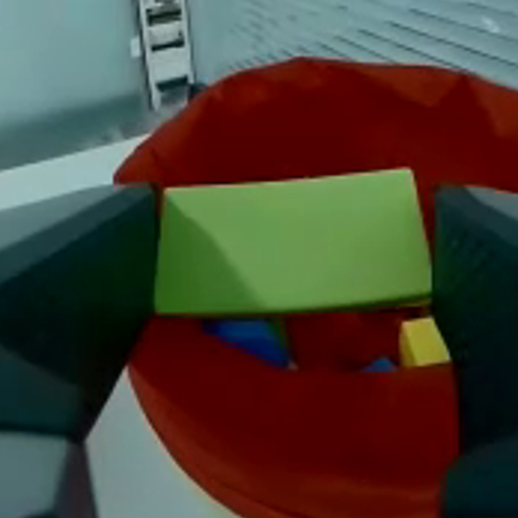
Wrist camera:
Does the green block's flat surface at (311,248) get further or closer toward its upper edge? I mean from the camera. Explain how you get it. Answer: Normal (right, down, forward): x=-0.20, y=-0.13, z=-0.97
Result: further
